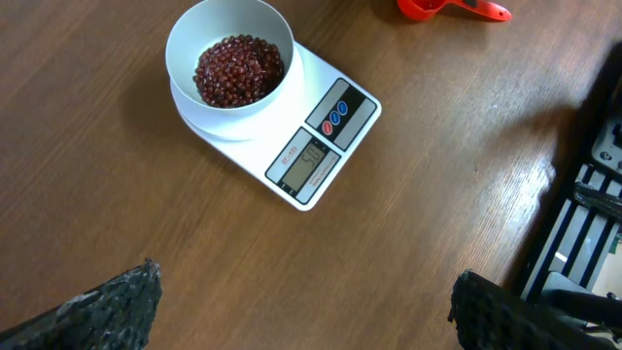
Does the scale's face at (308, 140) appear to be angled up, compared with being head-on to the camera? yes
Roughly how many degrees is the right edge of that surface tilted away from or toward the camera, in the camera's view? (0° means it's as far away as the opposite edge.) away from the camera by 5°
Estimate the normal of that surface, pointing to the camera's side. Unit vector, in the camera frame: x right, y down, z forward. (0.10, -0.14, -0.98)
